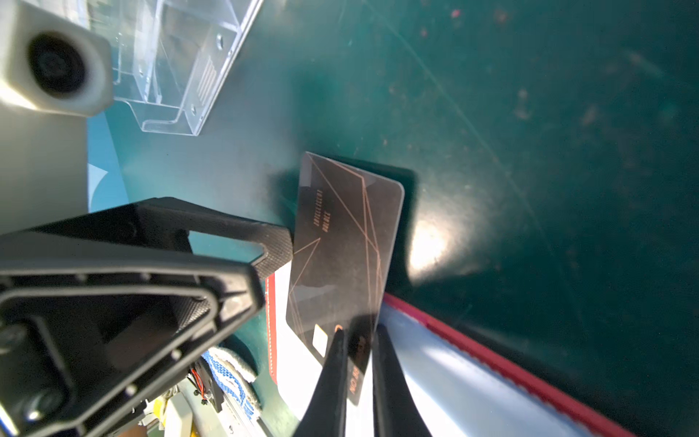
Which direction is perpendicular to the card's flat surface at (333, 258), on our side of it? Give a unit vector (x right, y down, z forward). [-0.68, 0.15, -0.72]
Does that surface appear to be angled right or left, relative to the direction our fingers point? Left
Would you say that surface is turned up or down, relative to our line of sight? Down
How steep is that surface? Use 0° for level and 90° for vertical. 7°
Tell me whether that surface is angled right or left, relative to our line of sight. Left
